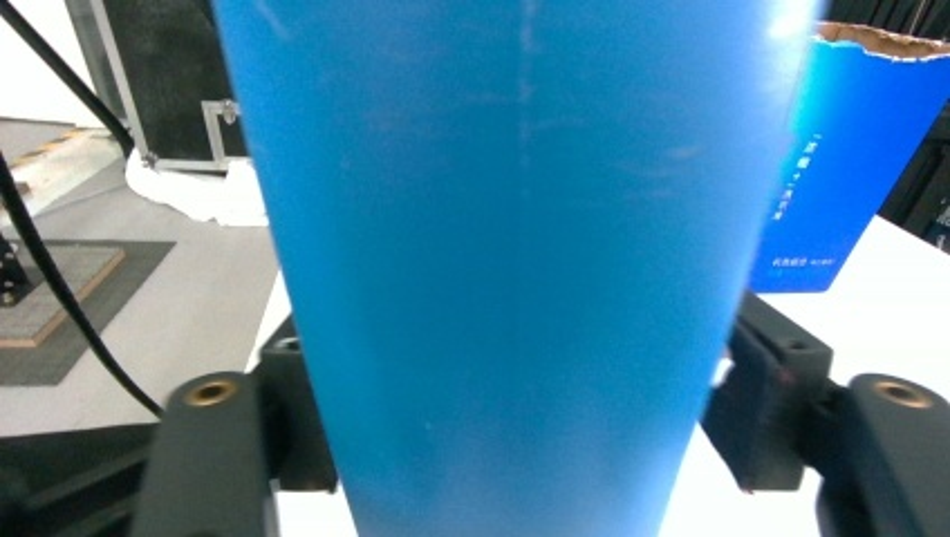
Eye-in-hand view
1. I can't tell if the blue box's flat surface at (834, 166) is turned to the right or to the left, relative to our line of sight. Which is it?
to the right
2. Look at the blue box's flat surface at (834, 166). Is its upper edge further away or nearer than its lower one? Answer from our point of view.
nearer
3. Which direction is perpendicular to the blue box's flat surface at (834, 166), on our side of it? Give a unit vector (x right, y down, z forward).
(0.13, 0.55, -0.82)
